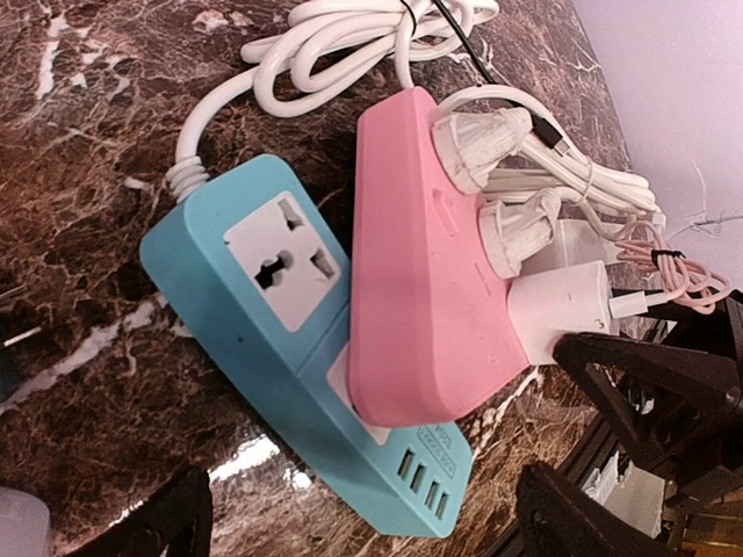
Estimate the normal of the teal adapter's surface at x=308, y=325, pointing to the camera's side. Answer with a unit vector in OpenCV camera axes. (0.76, -0.26, -0.60)
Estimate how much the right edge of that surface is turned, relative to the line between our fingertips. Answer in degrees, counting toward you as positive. -49
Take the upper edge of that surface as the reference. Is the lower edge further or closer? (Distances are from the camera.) closer
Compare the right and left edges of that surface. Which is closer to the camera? left
